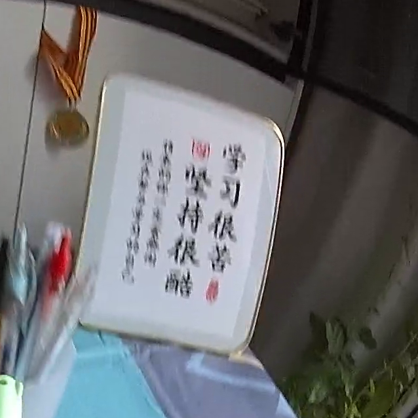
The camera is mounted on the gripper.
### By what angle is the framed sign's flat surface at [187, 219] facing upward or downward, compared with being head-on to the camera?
up by 1°

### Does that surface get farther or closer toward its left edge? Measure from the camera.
closer

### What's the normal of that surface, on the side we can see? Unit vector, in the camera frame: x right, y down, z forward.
[0.43, -0.04, -0.90]

